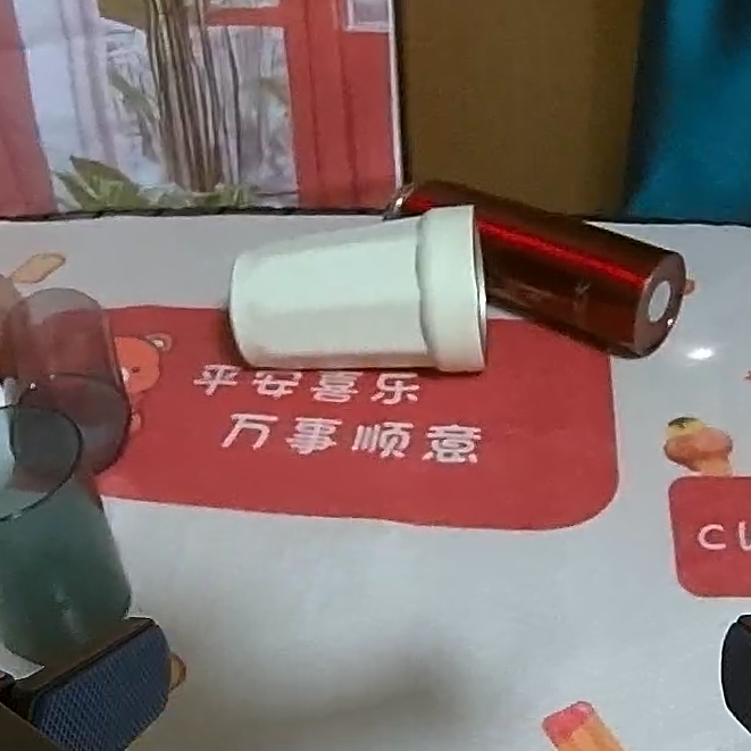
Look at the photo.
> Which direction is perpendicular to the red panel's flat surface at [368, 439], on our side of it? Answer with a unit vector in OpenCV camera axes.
(-0.08, -0.81, -0.58)
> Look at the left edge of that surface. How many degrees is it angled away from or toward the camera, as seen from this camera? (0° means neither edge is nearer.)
Away by 7°.
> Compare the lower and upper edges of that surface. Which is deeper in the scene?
Upper.
